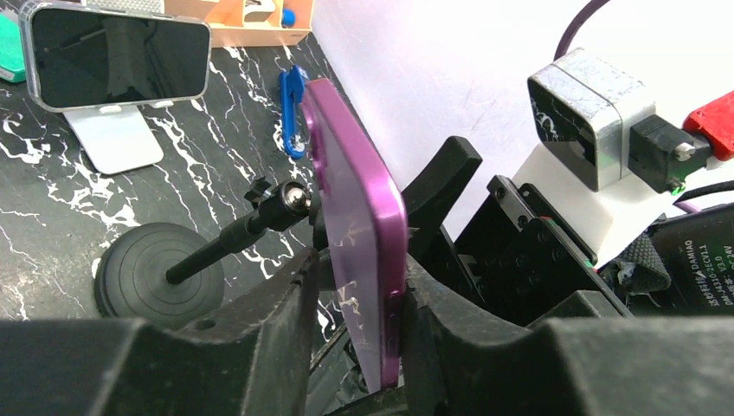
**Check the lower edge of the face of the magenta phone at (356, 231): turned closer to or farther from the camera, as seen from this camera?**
farther

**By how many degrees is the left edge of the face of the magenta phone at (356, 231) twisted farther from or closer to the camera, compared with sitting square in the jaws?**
68° farther

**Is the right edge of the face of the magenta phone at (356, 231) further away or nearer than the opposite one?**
nearer

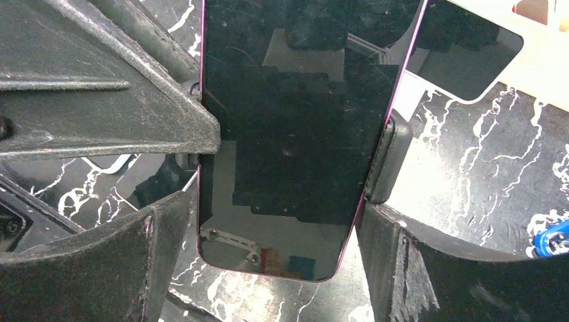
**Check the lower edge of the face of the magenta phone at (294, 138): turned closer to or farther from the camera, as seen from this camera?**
farther

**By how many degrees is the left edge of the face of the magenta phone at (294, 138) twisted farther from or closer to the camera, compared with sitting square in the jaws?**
4° farther

